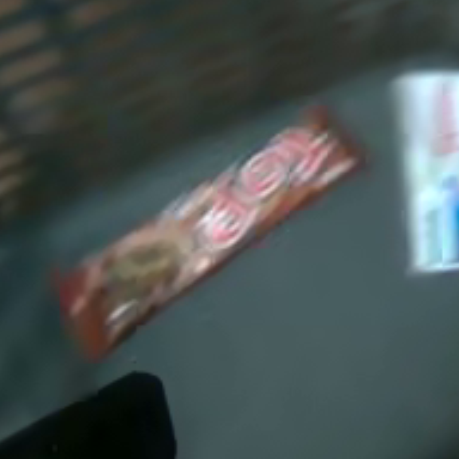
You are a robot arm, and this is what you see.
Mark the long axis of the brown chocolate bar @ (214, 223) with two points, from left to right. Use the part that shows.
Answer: (66, 327) and (343, 133)
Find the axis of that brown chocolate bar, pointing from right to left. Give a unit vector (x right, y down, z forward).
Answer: (-0.80, 0.59, -0.03)
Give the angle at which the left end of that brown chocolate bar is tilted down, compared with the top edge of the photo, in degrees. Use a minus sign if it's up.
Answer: 35
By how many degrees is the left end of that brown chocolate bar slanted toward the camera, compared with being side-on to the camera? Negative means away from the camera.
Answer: 1
